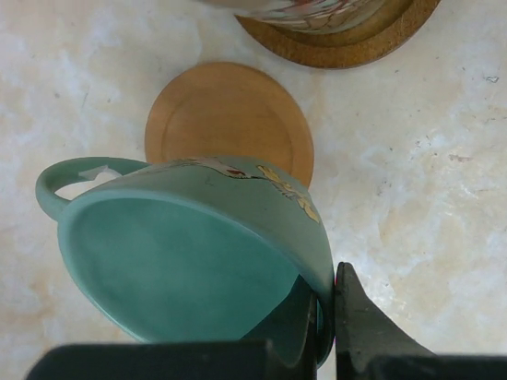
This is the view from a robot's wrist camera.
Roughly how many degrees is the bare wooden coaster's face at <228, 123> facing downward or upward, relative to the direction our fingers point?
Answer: 32 degrees upward.
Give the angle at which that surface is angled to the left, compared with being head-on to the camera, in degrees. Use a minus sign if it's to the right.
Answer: 21
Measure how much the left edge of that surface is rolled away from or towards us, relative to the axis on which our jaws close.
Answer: 7 degrees away from us.
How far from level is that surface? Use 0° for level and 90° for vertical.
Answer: 0 degrees.
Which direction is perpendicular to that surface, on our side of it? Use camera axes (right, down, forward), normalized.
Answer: (-0.30, 0.23, -0.93)
